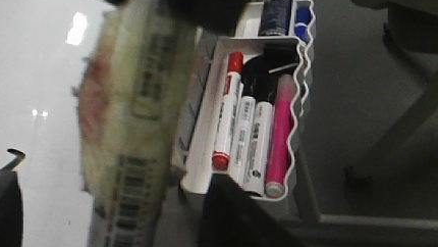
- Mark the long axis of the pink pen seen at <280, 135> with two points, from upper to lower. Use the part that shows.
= <287, 74> and <273, 198>
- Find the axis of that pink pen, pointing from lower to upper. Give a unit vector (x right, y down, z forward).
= [0.17, -0.74, 0.65]
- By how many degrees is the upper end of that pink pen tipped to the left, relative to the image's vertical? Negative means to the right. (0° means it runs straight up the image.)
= -6
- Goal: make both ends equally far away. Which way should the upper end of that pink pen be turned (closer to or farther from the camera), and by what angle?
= turn it 41° closer to the camera
